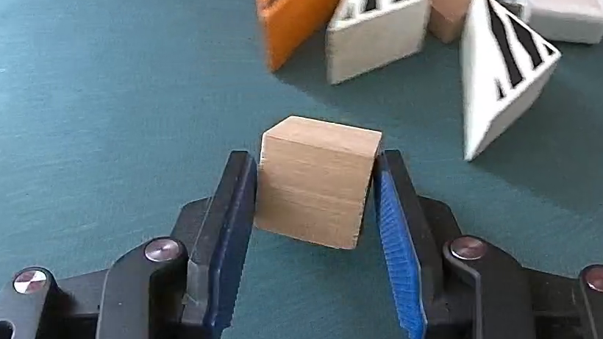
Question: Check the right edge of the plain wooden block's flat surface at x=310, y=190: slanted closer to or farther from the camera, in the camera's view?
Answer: closer to the camera

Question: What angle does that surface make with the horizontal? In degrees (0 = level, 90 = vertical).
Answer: 47°

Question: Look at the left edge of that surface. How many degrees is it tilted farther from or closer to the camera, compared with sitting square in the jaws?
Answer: farther from the camera by 13°

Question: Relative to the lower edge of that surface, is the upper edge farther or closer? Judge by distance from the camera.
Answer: closer

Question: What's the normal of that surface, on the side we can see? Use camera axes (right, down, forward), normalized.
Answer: (-0.25, 0.32, -0.91)

